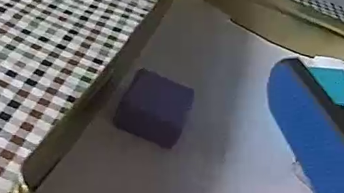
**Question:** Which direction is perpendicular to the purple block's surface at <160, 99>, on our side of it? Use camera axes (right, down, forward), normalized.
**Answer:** (0.39, -0.71, -0.59)

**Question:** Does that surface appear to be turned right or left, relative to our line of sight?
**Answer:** Right

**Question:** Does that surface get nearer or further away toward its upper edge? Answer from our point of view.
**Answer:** Further away

